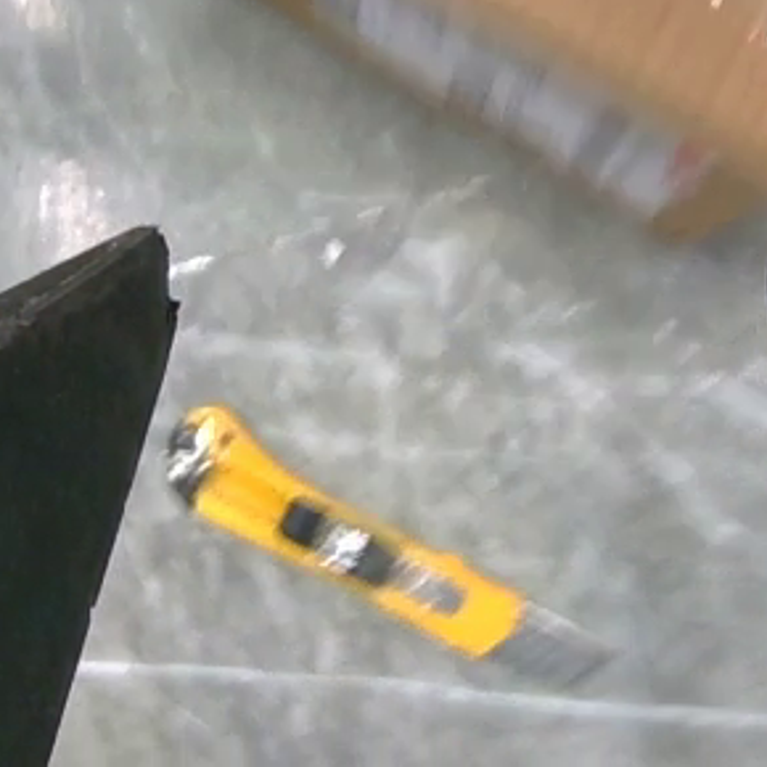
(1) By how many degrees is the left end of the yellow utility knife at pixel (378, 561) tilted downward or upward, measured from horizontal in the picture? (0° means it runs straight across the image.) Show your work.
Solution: Ends: left (164, 448); right (599, 677)
Result: 28° up
